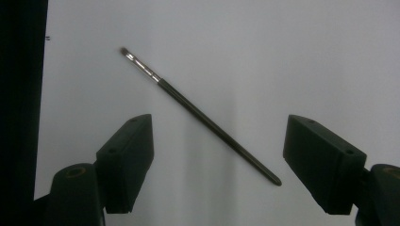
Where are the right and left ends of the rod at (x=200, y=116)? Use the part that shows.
(x=280, y=185) and (x=121, y=48)

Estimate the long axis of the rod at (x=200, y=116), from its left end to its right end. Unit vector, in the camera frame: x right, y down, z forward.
(0.76, 0.65, 0.05)

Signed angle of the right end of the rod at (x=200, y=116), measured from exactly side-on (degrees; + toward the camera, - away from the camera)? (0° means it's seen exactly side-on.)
-5

